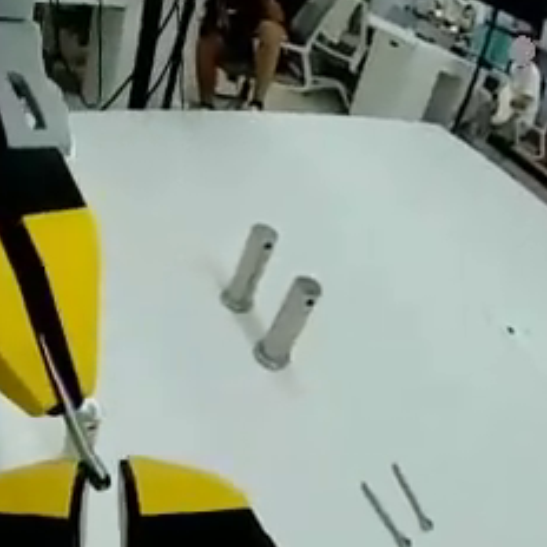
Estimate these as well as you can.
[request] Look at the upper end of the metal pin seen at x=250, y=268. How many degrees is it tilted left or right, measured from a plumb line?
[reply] 1 degree right.
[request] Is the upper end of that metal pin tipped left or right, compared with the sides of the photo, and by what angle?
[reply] 23 degrees right.
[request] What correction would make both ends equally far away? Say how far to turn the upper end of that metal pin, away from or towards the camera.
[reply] Turn it 33 degrees away from the camera.
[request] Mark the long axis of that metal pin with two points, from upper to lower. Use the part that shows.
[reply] x=267, y=225 and x=231, y=311
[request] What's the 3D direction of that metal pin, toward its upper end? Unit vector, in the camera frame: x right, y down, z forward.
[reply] [0.35, -0.77, -0.54]
